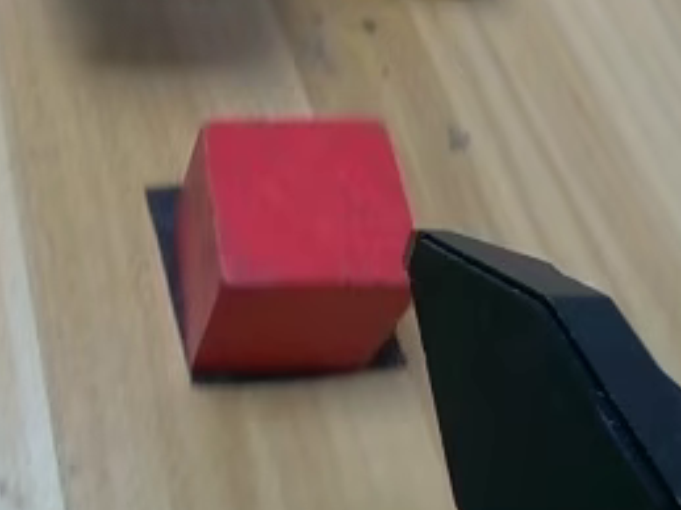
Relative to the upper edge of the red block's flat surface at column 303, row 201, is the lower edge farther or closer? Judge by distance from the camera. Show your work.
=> Normal (right, down, forward): (0.30, -0.53, -0.80)
Result: closer
